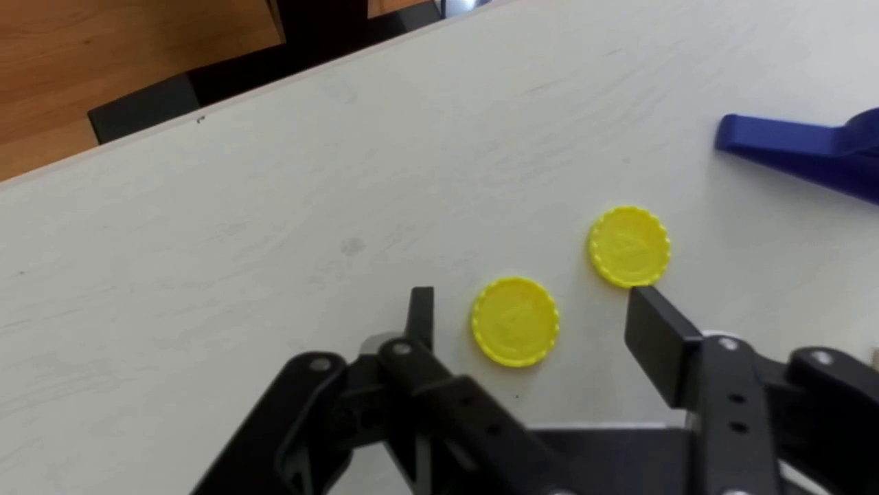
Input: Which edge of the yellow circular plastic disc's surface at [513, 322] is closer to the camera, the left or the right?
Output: left
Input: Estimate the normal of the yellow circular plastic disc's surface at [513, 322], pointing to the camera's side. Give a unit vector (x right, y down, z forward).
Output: x=0.11, y=-0.17, z=-0.98
